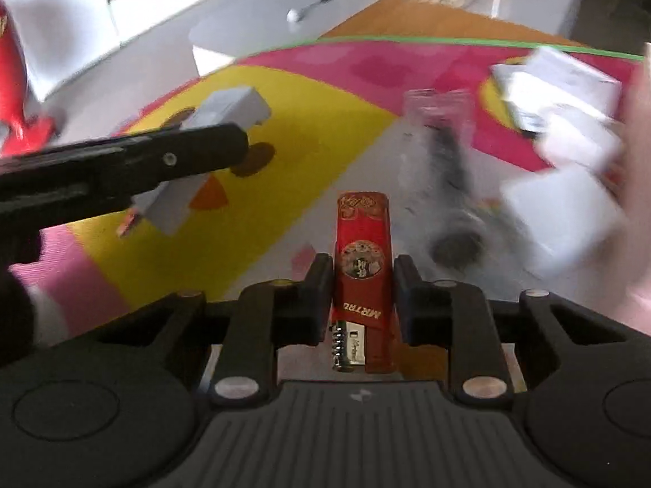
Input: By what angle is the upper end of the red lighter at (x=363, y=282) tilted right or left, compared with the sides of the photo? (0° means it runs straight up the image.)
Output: Right by 2°.
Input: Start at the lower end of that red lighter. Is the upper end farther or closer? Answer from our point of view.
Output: Farther.
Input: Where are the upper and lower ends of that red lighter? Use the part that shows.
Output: (x=366, y=191) and (x=359, y=372)
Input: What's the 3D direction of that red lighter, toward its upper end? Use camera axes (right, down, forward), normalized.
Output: x=0.08, y=-0.94, z=0.34
